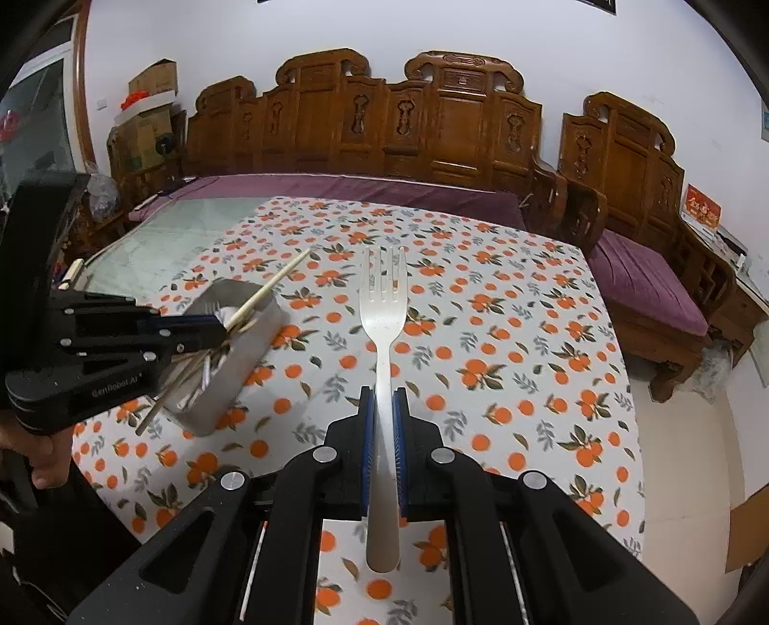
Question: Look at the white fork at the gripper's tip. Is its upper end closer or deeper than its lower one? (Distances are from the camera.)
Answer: Deeper

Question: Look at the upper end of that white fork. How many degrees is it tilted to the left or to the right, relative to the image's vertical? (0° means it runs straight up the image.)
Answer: 1 degree left

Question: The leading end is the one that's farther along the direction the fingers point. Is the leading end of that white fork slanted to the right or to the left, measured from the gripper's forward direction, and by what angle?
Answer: 1 degree left

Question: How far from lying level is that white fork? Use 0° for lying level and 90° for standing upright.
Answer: 3 degrees

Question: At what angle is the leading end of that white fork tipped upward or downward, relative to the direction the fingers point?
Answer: 34 degrees up

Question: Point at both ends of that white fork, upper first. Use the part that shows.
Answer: column 380, row 246 and column 386, row 572

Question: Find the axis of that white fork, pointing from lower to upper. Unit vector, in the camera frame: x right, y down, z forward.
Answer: x=-0.02, y=-0.72, z=0.69

